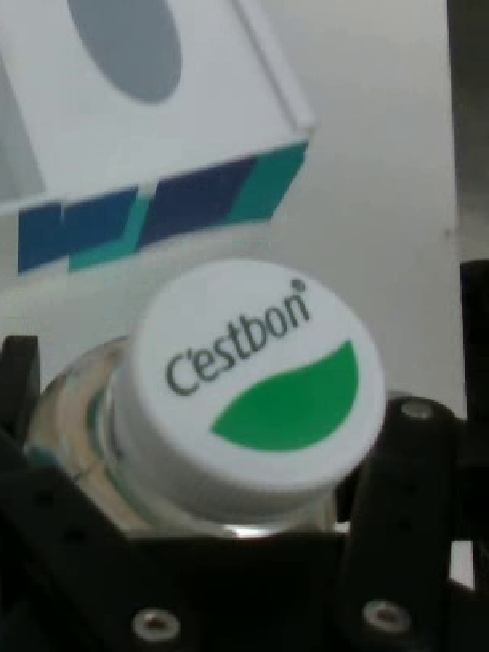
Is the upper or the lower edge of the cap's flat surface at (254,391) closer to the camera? The lower edge
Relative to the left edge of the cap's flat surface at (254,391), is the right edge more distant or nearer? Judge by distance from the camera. More distant
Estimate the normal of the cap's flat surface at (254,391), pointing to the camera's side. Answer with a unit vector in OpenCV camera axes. x=0.18, y=-0.51, z=-0.84
